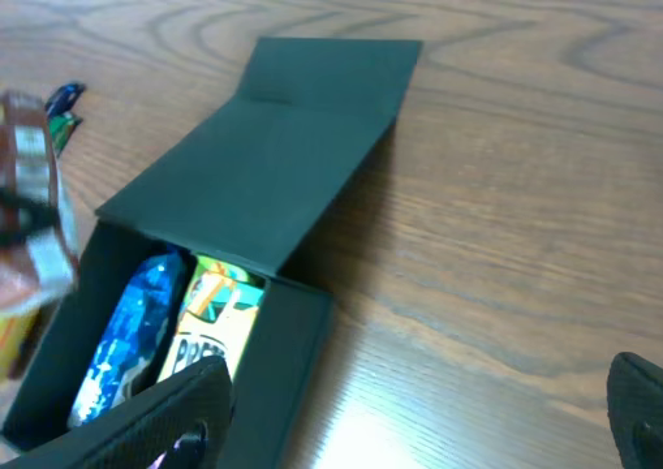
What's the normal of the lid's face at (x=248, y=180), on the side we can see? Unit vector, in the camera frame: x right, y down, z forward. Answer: (-0.29, -0.66, -0.69)
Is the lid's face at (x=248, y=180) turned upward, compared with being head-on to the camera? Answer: Yes
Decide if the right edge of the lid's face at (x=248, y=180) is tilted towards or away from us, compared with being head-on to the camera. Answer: Towards
